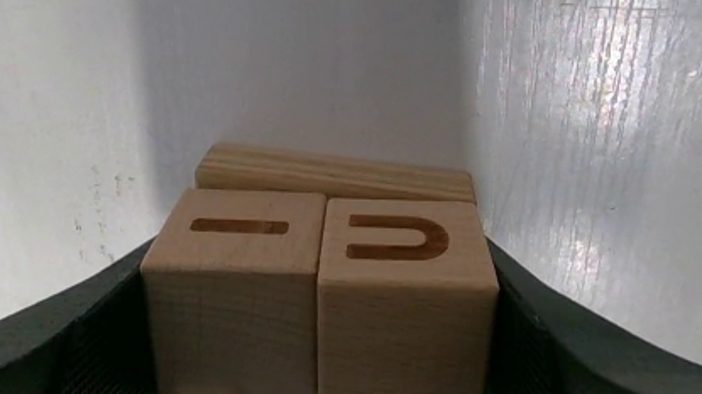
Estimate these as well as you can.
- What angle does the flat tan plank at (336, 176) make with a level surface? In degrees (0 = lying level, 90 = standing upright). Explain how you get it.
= Ends: right (475, 190); left (196, 162)
Axis, left to right (right, down, forward): x=1.00, y=0.10, z=0.00
Up: x=-0.08, y=0.47, z=-0.88
Result: 2 degrees
